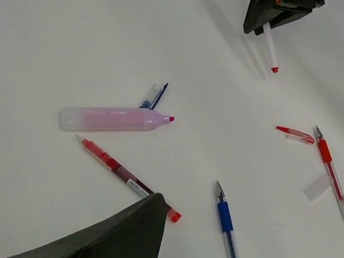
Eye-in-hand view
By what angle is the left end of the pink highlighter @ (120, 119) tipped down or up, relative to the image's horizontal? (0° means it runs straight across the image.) up by 1 degree
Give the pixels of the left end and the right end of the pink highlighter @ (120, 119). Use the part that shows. (59, 119) and (174, 120)
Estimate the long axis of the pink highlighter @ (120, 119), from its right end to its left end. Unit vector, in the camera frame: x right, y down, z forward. x=-0.98, y=0.01, z=-0.20
